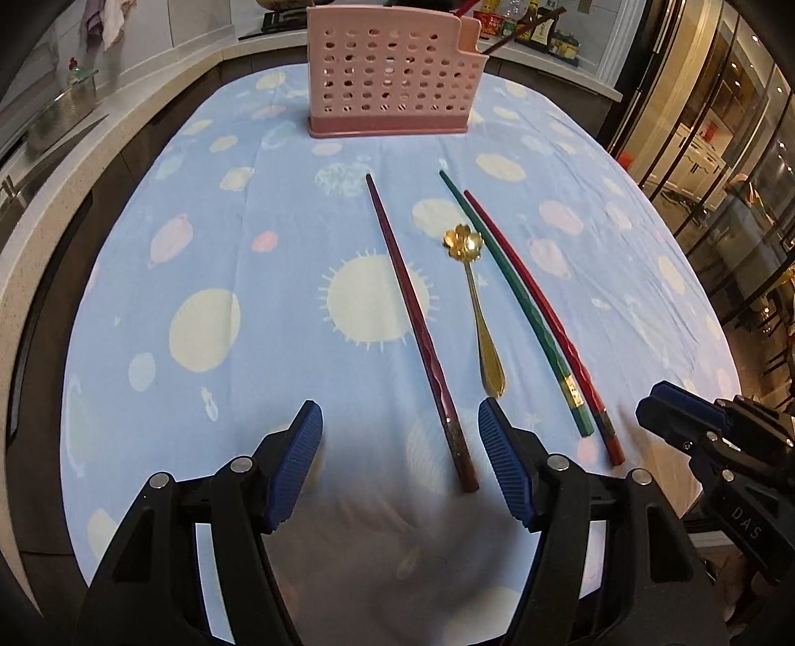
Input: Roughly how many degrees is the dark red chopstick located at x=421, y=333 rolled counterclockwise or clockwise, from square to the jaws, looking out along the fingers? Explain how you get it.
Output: Ends: upper x=367, y=174; lower x=471, y=492
Axis, lower to upper (right, down, forward): x=-0.26, y=-0.86, z=0.44
Fingers: x=-0.01, y=-0.27, z=0.96
Result: 20 degrees counterclockwise
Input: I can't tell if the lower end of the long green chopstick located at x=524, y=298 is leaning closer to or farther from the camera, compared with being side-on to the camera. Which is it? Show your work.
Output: Ends: lower x=589, y=435; upper x=440, y=170
Axis, upper to lower (right, down, forward): x=0.31, y=0.85, z=-0.43
Result: closer to the camera
